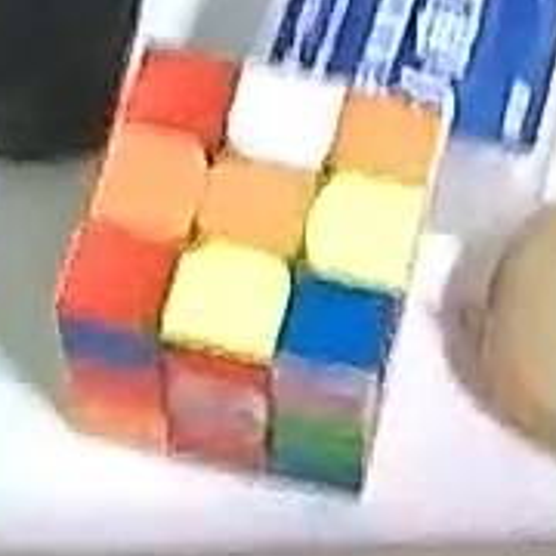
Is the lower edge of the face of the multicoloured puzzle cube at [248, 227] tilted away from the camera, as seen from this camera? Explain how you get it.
Normal (right, down, forward): [0.03, -0.46, -0.89]
Result: no
